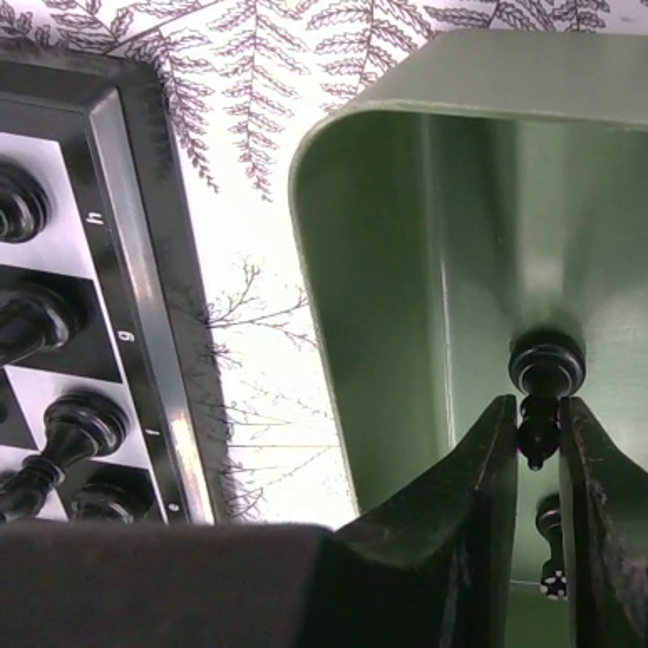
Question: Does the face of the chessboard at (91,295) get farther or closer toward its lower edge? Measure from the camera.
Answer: Farther

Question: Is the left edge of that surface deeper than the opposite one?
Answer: Yes

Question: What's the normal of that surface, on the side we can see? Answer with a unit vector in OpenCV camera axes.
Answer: (-0.33, 0.55, -0.77)

